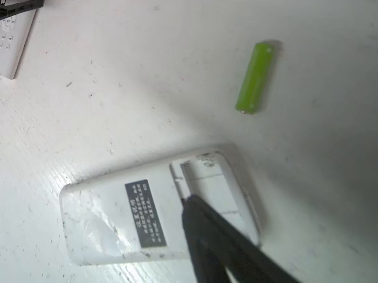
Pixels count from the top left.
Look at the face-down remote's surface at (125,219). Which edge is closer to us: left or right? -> right
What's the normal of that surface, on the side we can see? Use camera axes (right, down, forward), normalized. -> [-0.14, -0.01, -0.99]
